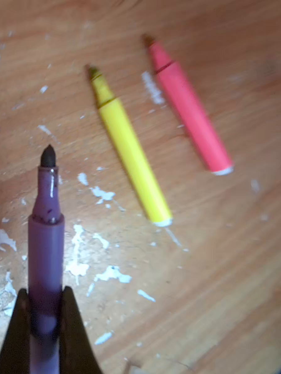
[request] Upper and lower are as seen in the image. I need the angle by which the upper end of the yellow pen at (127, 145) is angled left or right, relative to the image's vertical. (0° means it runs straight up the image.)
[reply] left by 25 deg
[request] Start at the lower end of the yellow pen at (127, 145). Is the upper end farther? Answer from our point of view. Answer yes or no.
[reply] no
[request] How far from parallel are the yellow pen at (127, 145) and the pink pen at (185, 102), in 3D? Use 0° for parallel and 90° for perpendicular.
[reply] 8 deg
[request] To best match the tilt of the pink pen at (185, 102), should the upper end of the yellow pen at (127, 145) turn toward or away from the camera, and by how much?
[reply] turn it toward the camera by 4 deg
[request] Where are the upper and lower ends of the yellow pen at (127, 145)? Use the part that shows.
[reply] (90, 66) and (165, 226)
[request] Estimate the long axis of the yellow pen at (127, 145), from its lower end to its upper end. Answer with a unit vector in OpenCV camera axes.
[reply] x=-0.39, y=-0.85, z=-0.35
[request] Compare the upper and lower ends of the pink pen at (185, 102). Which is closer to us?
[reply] upper
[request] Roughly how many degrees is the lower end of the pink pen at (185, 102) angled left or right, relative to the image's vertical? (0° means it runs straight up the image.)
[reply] right by 29 deg
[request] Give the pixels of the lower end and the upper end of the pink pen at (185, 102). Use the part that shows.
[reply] (225, 174) and (146, 32)
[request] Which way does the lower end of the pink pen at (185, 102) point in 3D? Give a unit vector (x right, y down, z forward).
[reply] x=0.47, y=0.77, z=0.42
